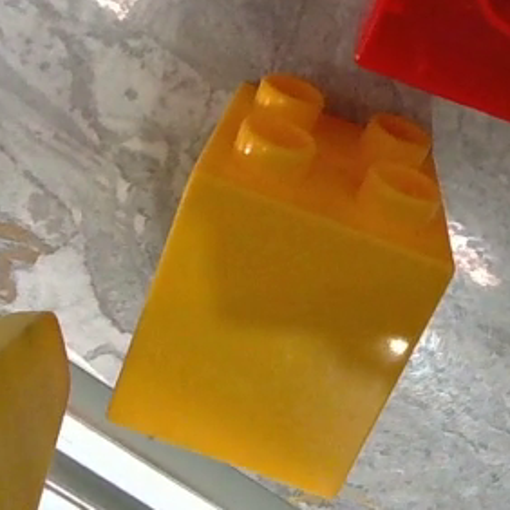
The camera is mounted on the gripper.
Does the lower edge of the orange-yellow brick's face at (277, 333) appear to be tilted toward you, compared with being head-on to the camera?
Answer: No.
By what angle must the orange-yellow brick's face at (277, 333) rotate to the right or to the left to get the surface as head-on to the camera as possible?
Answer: Turn it to the right by 9°.
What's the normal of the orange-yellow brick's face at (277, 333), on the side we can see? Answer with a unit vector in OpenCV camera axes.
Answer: x=-0.16, y=0.52, z=-0.84
